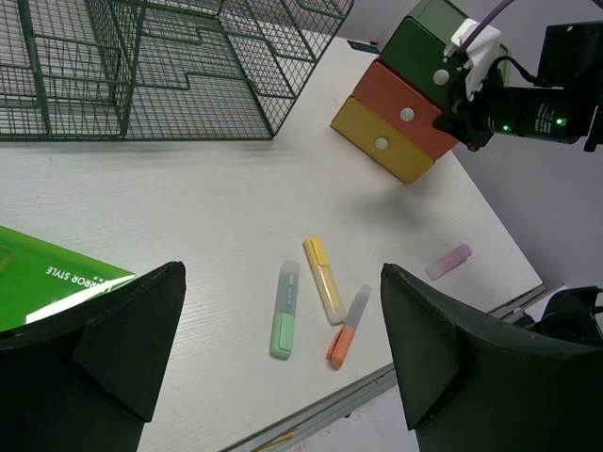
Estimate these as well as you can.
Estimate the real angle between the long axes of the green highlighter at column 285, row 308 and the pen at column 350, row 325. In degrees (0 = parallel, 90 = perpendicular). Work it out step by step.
Ends: upper column 291, row 260; lower column 279, row 358
Axis, lower to upper (right, down, forward): x=0.08, y=-0.77, z=0.63
Other ends: upper column 368, row 285; lower column 331, row 366
Other axis, lower to upper: x=0.42, y=-0.53, z=0.73
Result: 24 deg
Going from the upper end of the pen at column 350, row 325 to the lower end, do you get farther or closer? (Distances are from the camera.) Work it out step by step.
Ends: lower column 331, row 366; upper column 368, row 285
Axis, upper to lower (right, down, forward): x=-0.42, y=0.53, z=-0.73
Result: closer
